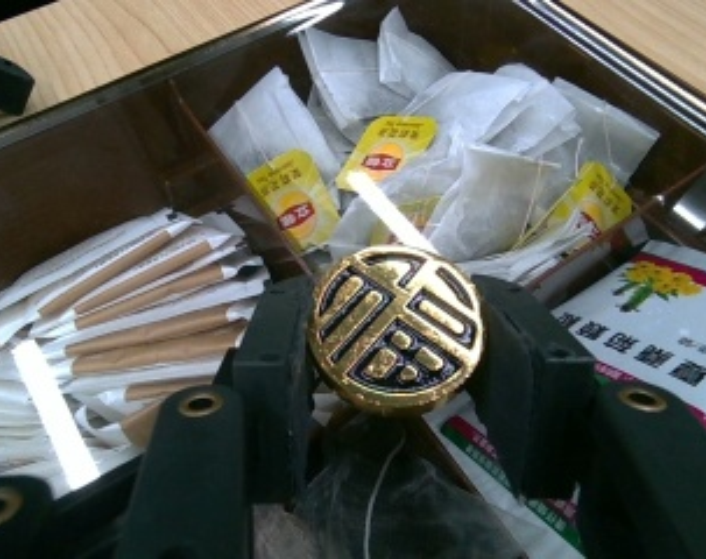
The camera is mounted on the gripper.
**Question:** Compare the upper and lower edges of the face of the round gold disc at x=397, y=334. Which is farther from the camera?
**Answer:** upper

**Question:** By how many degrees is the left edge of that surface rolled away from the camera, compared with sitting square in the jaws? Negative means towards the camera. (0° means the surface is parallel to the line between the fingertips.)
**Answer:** 5

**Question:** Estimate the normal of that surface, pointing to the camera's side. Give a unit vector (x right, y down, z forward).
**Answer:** [-0.07, -0.49, -0.87]

